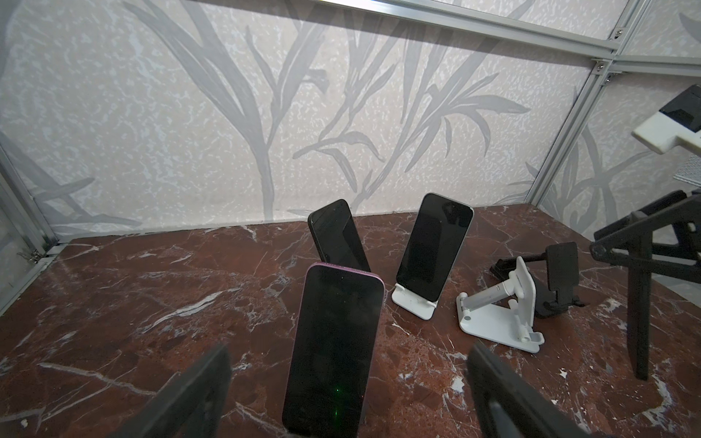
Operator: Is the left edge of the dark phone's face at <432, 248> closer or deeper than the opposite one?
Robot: Deeper
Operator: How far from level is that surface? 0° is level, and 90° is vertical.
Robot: 72°
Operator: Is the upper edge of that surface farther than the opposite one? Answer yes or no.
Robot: No
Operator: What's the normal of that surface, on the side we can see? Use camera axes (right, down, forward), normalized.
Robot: (-0.47, 0.12, -0.87)
